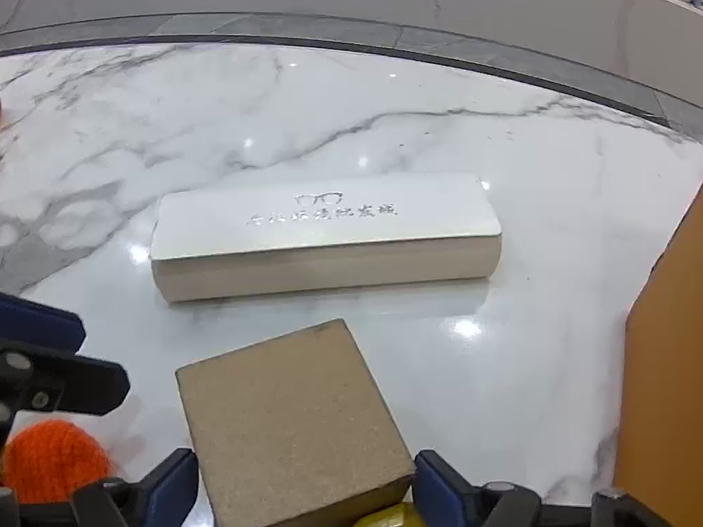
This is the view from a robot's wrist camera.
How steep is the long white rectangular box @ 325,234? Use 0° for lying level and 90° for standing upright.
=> 1°
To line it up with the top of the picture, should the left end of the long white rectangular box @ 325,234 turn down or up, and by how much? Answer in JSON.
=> {"turn": "up", "degrees": 5}
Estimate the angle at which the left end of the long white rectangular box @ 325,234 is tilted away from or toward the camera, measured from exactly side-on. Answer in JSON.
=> {"direction": "toward", "degrees": 3}
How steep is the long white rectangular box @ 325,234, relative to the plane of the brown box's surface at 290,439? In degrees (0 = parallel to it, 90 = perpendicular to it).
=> 1°
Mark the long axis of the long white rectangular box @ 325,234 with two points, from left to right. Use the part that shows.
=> 150,254 and 500,223
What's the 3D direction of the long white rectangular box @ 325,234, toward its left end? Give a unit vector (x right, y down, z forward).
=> (-0.99, 0.09, -0.09)
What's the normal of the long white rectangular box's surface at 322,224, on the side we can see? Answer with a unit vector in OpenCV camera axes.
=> (0.02, -0.68, -0.73)
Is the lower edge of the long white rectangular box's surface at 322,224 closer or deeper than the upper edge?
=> Closer
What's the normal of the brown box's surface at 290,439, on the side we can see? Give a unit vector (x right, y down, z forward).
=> (-0.01, -0.69, -0.72)
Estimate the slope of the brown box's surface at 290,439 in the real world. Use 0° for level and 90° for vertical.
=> 3°
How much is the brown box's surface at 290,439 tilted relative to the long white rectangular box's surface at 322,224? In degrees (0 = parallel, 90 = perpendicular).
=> 2°
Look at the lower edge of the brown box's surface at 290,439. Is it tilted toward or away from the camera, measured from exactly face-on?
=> Toward
